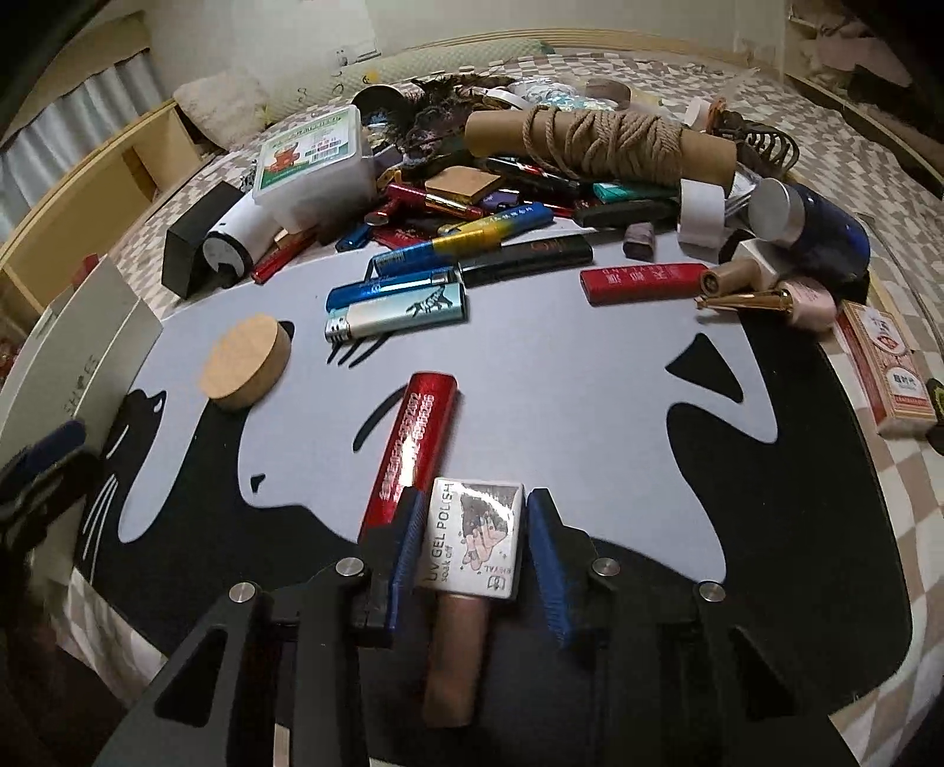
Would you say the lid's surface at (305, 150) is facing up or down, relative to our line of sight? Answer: Up.
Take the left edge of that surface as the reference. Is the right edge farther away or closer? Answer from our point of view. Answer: Closer.
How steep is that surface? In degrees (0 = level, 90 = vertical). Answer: 25 degrees.
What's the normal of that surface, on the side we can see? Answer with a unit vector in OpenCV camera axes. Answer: x=-0.08, y=-0.19, z=-0.98
